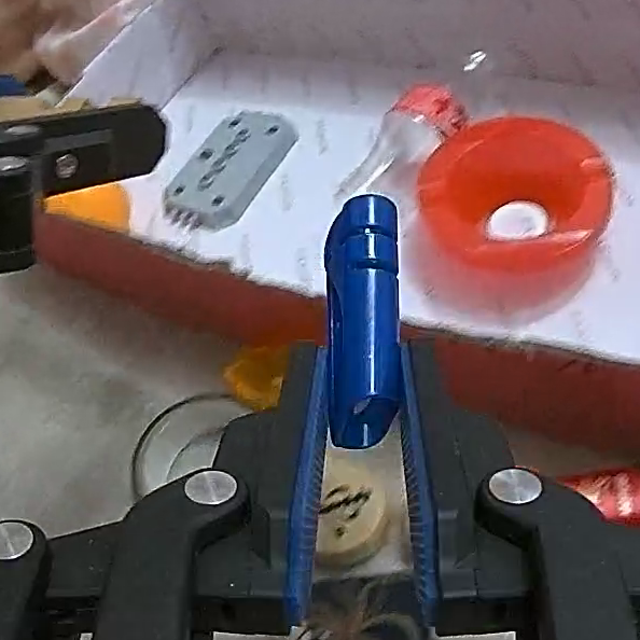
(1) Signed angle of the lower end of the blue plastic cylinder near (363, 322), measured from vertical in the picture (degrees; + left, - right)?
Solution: 0
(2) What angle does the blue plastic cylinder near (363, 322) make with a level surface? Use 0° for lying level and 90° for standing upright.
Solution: 10°
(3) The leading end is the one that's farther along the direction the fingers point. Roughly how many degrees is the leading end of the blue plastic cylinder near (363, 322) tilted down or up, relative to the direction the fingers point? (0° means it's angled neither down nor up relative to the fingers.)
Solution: 41° up
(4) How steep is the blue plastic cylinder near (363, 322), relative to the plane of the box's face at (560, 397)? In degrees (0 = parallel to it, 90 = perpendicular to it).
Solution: 67°
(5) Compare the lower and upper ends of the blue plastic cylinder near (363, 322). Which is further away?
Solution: upper
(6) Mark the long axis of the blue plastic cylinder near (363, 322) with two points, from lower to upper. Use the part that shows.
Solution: (363, 450) and (364, 194)
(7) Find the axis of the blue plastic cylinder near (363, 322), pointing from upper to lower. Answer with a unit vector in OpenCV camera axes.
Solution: [-0.04, 0.92, -0.40]
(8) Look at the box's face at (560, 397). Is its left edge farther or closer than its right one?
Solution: farther
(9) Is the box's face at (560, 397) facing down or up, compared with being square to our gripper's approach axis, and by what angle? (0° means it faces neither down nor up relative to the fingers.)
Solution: 34° down
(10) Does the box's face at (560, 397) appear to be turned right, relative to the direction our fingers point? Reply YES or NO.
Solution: NO
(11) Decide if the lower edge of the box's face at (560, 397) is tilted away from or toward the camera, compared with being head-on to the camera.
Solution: away
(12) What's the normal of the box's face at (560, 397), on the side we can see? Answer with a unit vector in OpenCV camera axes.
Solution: [-0.42, 0.80, -0.43]
